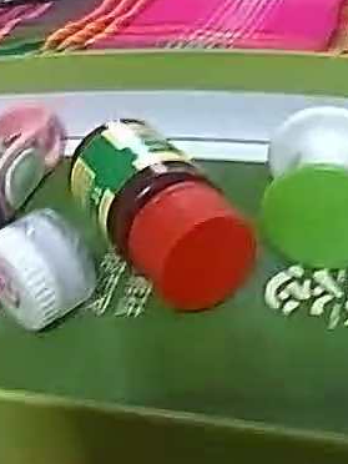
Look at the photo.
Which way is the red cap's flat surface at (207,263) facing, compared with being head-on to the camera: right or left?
Right

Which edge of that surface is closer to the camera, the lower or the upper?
Upper

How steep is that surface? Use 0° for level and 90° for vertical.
90 deg

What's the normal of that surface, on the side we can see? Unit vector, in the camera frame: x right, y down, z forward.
(0.37, 0.52, -0.77)

